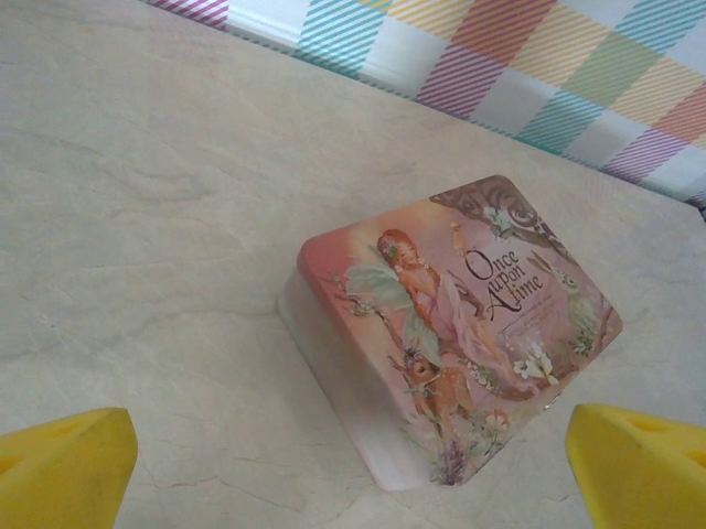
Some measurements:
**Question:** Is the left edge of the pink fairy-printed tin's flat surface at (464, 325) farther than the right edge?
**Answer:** no

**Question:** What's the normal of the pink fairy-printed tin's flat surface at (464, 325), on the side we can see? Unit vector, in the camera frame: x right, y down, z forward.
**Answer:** [0.39, -0.49, -0.78]

